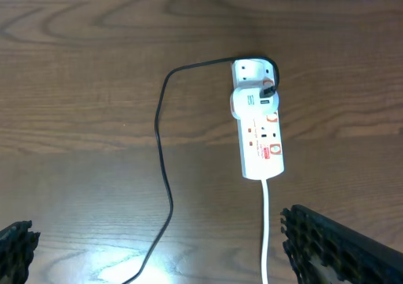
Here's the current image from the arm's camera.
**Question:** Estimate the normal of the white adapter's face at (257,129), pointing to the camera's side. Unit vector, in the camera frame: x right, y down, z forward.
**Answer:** [0.10, -0.04, -0.99]

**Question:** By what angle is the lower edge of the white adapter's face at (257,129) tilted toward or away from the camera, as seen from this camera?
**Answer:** toward by 5°

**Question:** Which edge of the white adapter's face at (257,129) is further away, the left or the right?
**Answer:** right

